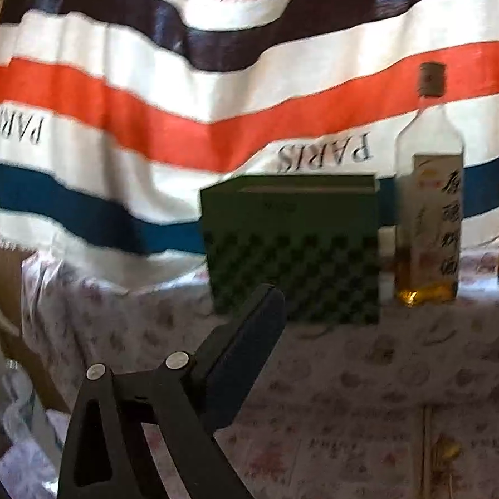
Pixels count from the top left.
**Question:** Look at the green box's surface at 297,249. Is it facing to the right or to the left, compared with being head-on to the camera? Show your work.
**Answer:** Normal (right, down, forward): [-0.33, 0.32, -0.89]
Result: to the left

